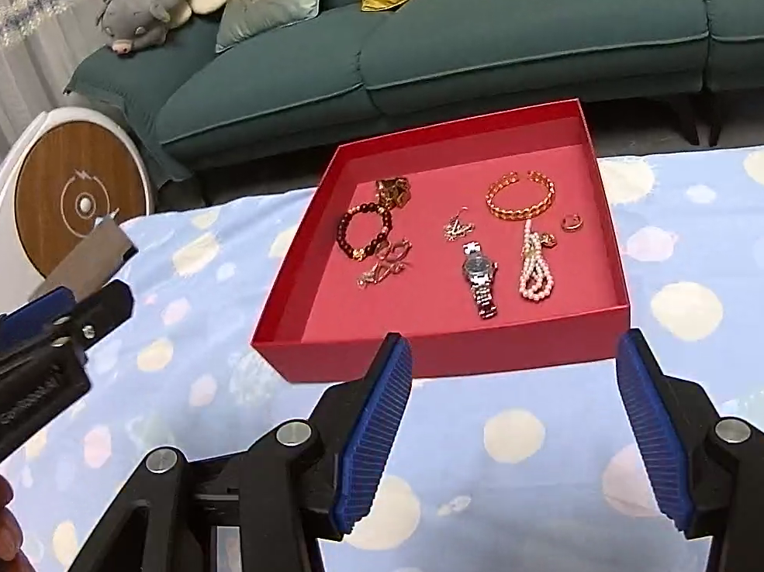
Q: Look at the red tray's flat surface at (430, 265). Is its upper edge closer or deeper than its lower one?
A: deeper
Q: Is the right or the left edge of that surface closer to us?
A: right
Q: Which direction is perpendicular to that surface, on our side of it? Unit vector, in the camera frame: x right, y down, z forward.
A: x=-0.37, y=-0.64, z=-0.67
